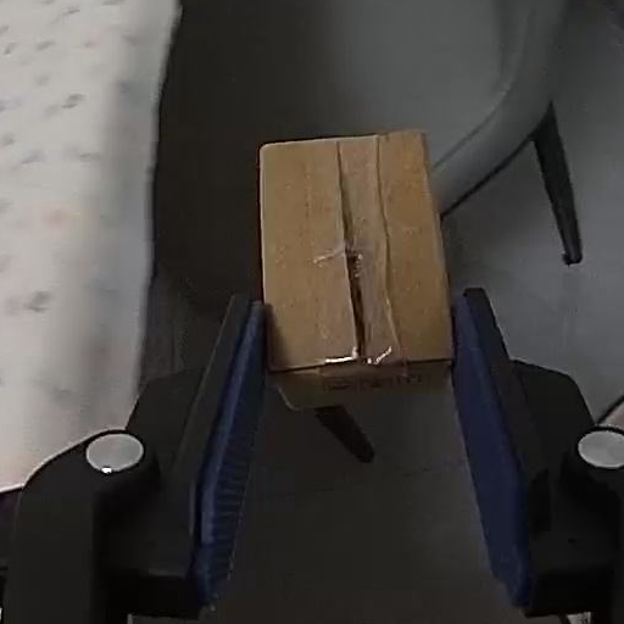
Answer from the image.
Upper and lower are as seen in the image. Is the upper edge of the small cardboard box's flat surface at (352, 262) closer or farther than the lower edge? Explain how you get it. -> Normal (right, down, forward): x=-0.09, y=-0.31, z=-0.95
Result: Farther
